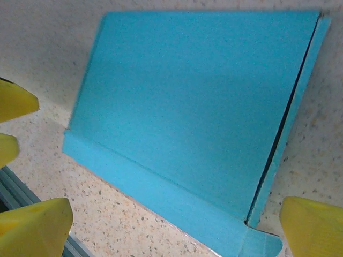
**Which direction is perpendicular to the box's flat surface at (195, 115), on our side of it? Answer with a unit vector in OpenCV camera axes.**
x=-0.48, y=-0.15, z=-0.86

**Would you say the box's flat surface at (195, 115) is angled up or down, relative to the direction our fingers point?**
up

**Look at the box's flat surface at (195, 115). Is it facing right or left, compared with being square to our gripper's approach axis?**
left

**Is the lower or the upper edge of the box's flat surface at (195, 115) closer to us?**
the lower edge

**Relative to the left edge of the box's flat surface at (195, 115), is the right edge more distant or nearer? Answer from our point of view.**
nearer

